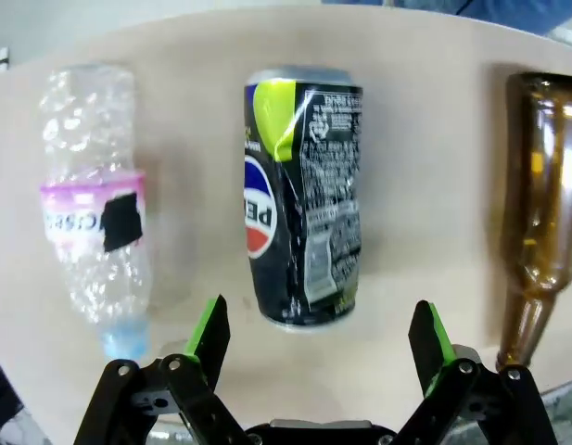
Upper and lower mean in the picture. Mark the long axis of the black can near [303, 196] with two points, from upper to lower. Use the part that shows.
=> [298, 66] and [306, 326]
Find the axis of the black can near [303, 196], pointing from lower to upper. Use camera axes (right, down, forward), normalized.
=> [-0.05, -0.94, -0.34]
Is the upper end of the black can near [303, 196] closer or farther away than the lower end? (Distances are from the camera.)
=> closer
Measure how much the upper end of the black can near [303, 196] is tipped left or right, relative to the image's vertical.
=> left by 2°
